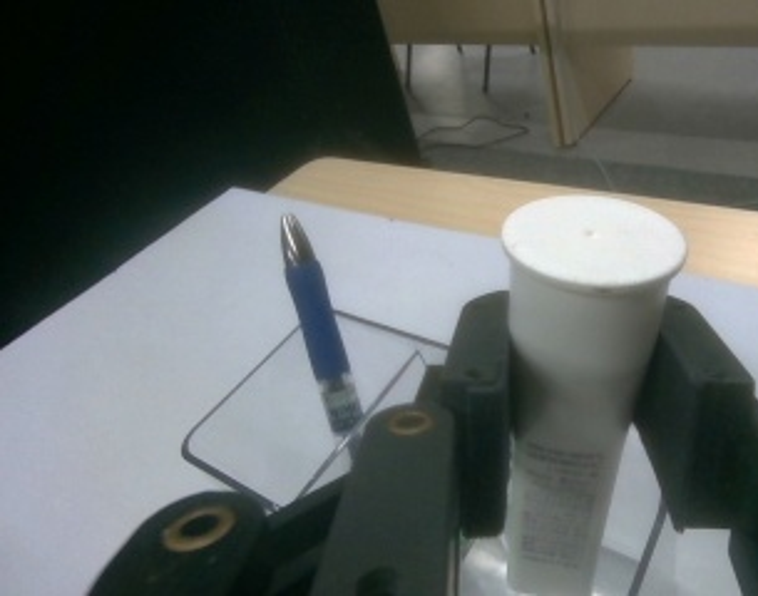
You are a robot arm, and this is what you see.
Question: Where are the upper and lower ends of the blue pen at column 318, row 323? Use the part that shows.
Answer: column 286, row 214 and column 349, row 430

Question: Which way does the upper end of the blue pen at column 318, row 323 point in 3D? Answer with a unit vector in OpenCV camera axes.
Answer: [-0.24, -0.96, -0.17]

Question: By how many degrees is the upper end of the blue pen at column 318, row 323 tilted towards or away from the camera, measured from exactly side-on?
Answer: 11 degrees towards.

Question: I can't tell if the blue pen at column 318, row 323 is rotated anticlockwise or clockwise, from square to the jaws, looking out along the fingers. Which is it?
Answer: Anticlockwise.

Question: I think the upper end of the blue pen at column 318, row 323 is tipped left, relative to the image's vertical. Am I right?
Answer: Yes.

